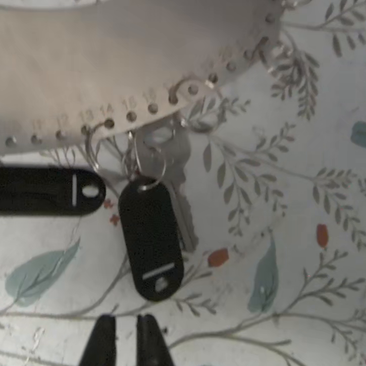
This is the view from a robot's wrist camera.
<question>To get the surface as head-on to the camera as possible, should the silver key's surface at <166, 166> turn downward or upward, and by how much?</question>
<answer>turn it 2° up</answer>
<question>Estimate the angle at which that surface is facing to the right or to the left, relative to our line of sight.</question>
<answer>16° right</answer>
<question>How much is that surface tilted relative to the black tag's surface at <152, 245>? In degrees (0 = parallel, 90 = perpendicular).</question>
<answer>6°</answer>
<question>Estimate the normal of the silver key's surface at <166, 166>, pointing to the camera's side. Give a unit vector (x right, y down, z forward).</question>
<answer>x=0.31, y=0.08, z=-0.95</answer>
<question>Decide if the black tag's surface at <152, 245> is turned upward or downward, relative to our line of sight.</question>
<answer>down</answer>
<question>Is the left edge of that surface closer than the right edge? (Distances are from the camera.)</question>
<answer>yes</answer>
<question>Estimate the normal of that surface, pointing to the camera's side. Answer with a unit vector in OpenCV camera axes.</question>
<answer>x=0.39, y=0.13, z=-0.91</answer>
